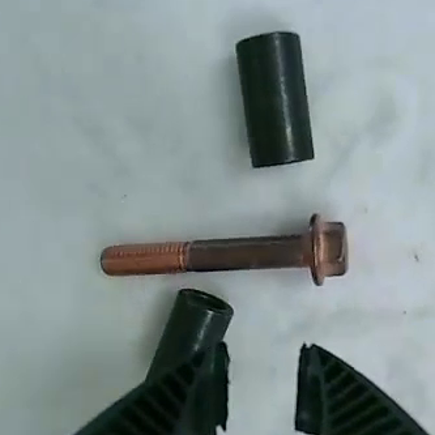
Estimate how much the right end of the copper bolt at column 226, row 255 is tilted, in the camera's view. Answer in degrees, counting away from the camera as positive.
-20
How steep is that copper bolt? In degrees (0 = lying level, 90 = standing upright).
6 degrees.
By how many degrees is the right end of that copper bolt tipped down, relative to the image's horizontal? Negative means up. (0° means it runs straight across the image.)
-3
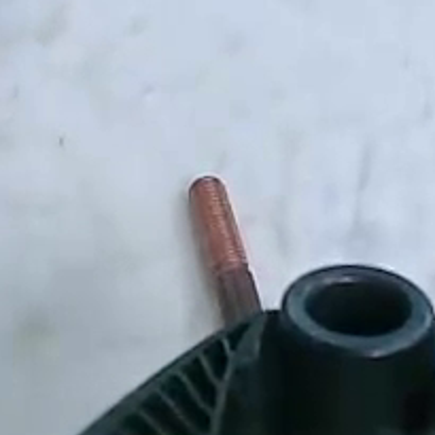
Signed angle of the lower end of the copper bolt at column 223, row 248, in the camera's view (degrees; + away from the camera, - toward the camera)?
-30
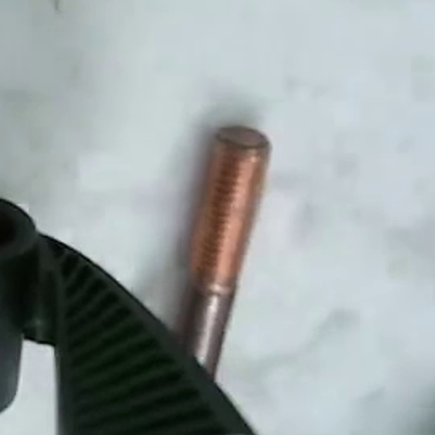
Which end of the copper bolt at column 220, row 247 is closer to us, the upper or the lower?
Upper.
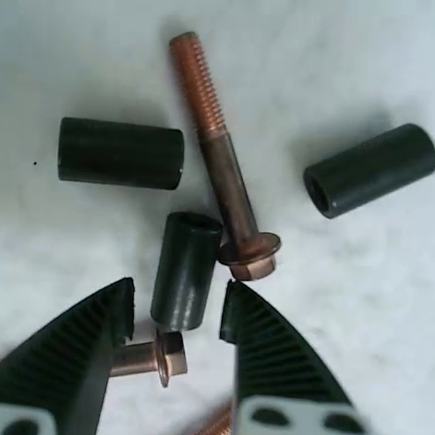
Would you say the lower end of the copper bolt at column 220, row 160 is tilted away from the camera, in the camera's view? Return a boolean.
True
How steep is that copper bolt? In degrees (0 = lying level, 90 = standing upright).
6 degrees.
